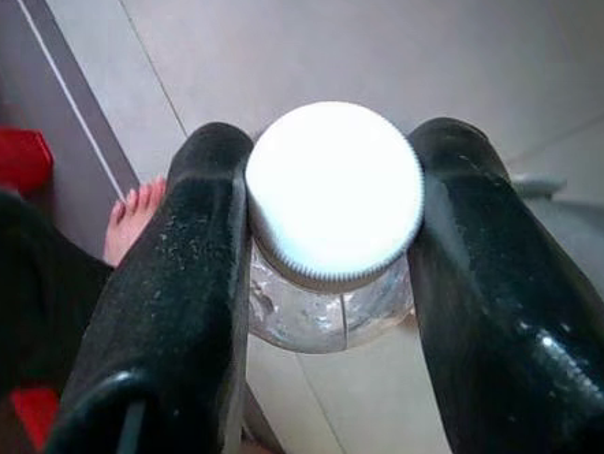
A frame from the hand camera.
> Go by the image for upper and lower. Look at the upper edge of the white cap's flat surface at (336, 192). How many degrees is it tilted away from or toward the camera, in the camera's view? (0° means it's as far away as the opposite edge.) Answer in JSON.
{"direction": "away", "degrees": 16}
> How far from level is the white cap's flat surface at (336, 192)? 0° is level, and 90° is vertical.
23°.
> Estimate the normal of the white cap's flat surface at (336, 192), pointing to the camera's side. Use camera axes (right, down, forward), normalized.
[-0.03, -0.22, -0.98]
